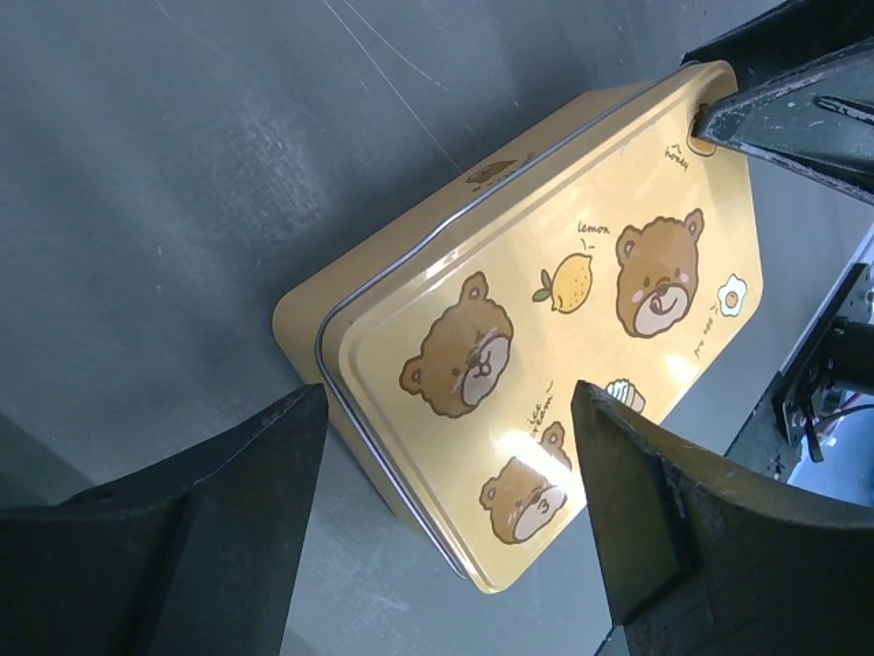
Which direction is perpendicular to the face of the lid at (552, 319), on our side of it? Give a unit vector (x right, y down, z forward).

x=0.55, y=0.16, z=-0.82

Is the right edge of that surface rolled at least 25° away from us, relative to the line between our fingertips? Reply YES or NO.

YES

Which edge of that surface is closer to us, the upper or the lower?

the upper edge

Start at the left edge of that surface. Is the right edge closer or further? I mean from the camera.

further

